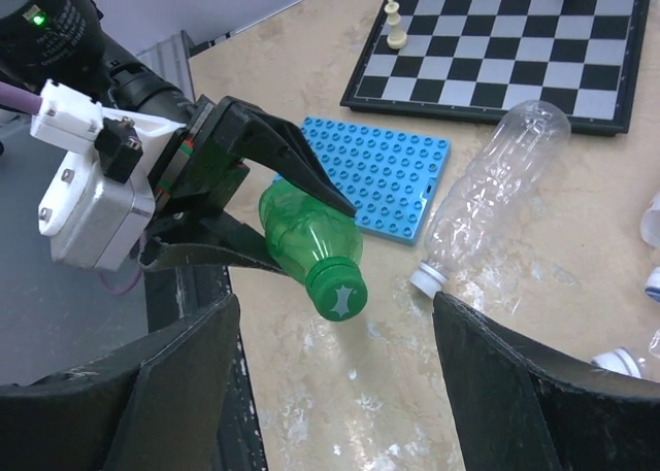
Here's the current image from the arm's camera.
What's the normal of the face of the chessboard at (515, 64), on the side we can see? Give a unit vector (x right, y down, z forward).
[-0.29, -0.41, -0.86]
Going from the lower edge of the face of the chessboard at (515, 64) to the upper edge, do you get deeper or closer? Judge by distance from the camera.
Deeper.
